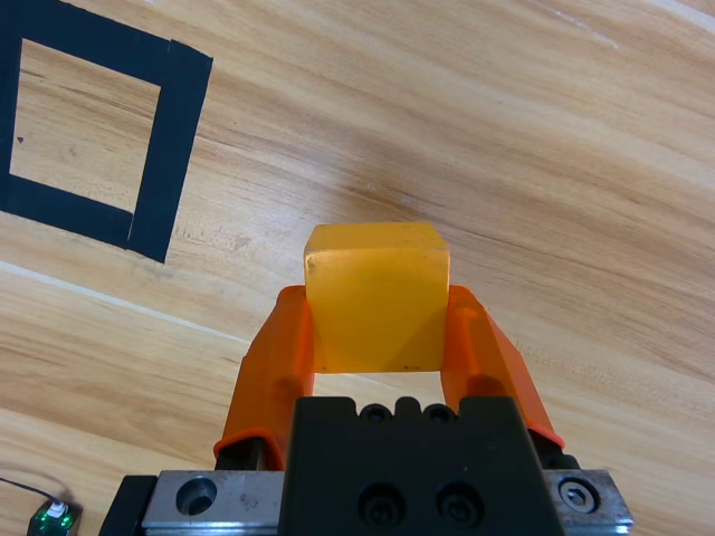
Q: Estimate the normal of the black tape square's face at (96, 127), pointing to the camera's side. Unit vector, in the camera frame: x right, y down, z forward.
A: (-0.01, 0.30, -0.95)
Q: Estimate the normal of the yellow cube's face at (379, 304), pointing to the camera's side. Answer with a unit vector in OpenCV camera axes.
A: (-0.04, 0.36, -0.93)
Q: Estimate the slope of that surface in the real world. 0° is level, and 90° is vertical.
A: 4°
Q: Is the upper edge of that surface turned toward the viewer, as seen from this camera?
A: yes
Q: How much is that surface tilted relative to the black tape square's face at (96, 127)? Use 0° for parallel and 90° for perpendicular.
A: 4°
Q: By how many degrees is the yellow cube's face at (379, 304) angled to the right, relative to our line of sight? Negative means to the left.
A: 0
